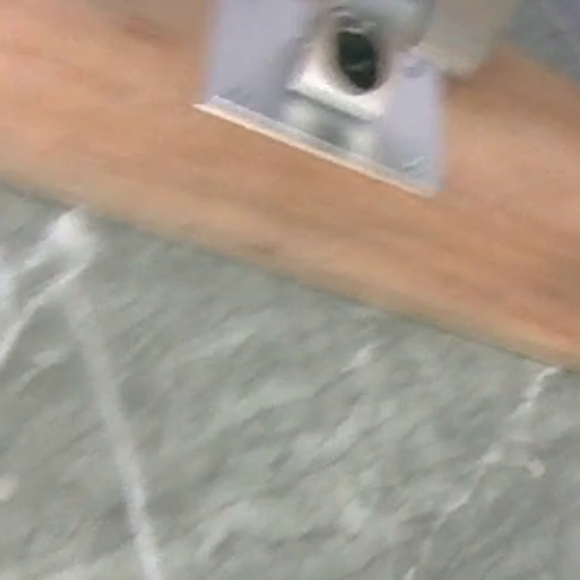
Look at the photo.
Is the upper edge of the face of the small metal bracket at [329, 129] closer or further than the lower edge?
further
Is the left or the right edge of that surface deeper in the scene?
right
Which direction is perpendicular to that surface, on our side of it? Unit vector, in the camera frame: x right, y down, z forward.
x=0.29, y=-0.61, z=-0.73
